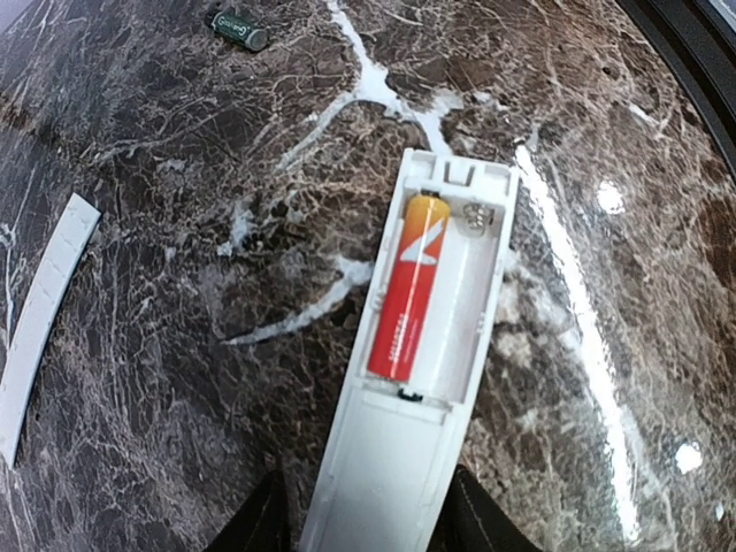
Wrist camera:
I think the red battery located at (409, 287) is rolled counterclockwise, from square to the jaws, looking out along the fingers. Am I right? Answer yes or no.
no
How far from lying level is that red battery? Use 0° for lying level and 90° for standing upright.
0 deg
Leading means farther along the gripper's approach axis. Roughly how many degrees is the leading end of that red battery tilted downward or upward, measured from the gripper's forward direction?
upward by 57 deg
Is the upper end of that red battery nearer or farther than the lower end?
farther
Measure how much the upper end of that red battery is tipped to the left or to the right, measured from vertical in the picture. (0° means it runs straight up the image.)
to the right by 14 deg
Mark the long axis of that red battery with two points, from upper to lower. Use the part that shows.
(431, 196) and (386, 377)
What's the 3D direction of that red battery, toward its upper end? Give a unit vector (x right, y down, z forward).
x=0.25, y=-0.96, z=0.15
